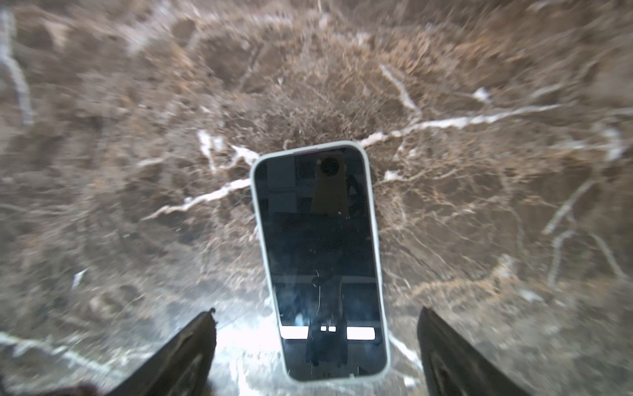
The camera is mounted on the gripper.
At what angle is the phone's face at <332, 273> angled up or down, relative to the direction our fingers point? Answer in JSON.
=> {"direction": "up", "degrees": 19}
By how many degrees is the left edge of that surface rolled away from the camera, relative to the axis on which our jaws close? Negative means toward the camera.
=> 5
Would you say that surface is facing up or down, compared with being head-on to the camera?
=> Down
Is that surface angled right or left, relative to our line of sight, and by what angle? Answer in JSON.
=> {"direction": "left", "degrees": 1}
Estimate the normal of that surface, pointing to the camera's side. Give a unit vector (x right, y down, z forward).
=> x=-0.08, y=0.15, z=-0.99
